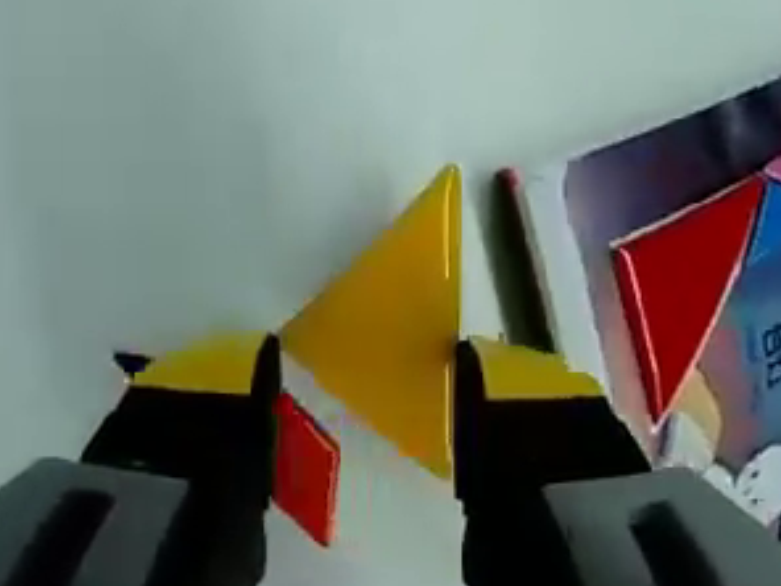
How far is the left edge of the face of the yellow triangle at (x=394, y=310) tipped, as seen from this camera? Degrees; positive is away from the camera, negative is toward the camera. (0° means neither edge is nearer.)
-2
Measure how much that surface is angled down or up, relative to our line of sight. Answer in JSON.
{"direction": "down", "degrees": 11}
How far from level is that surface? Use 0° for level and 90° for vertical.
2 deg
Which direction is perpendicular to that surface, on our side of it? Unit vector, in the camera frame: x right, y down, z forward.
(0.02, 0.16, -0.99)
